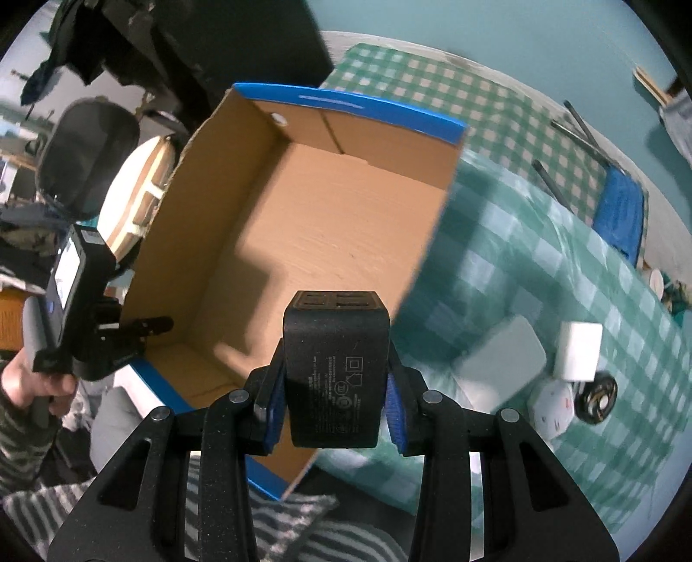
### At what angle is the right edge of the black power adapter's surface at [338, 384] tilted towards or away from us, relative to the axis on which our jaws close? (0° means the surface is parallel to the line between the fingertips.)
Away by 2 degrees.

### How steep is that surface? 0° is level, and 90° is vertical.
21 degrees.

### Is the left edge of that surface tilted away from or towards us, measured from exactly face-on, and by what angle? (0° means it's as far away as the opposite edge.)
Towards by 4 degrees.

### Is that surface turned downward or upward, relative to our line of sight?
Down.

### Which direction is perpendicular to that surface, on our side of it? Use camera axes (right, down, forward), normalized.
(0.09, 0.11, -0.99)

